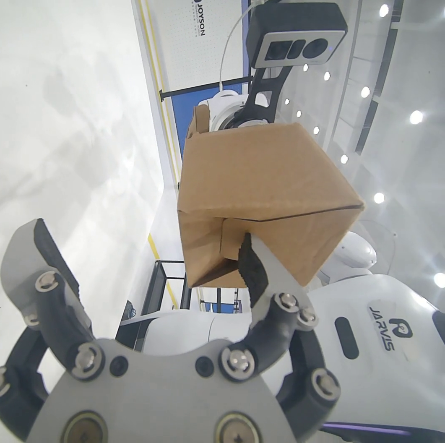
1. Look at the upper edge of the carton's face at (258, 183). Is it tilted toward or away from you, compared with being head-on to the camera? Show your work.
Normal (right, down, forward): [0.05, -0.66, -0.75]
Result: away
